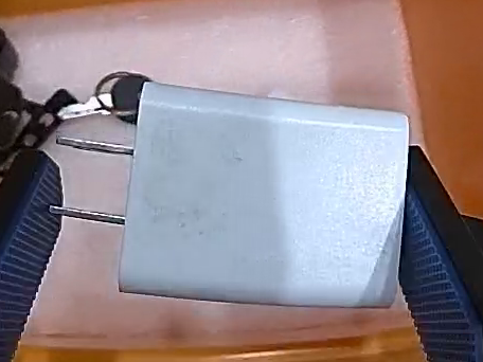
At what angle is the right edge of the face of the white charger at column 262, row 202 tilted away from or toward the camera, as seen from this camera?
away by 5 degrees
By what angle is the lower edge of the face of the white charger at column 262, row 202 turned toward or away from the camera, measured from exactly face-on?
away by 2 degrees
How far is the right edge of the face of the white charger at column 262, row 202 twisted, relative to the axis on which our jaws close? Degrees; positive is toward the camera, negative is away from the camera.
-1
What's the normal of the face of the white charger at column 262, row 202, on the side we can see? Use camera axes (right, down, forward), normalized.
(0.06, 0.01, -1.00)
